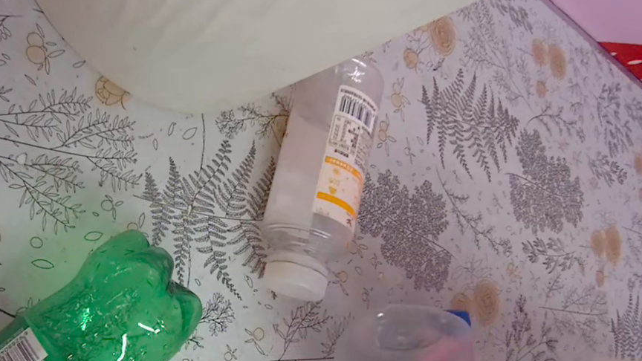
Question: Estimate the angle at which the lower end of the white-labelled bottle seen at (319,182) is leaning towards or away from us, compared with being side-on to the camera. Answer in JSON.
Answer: {"direction": "towards", "degrees": 19}

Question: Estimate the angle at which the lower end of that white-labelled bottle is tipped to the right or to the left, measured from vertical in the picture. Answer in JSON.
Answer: {"direction": "left", "degrees": 15}

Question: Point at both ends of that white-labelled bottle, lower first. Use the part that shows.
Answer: (289,297) and (351,57)

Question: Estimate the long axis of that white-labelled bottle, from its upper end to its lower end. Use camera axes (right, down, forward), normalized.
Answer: x=-0.24, y=0.92, z=-0.32

